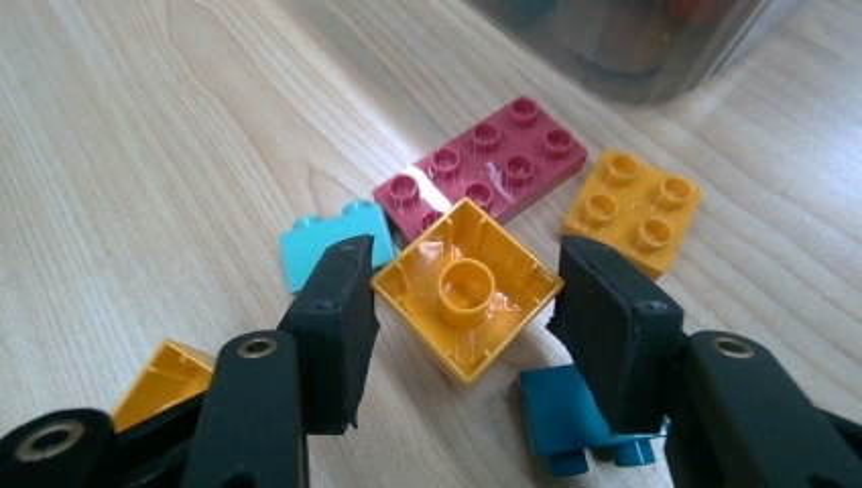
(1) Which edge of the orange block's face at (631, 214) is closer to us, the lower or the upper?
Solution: lower
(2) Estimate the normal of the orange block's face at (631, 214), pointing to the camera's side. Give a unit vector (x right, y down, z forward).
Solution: (-0.08, -0.40, -0.91)
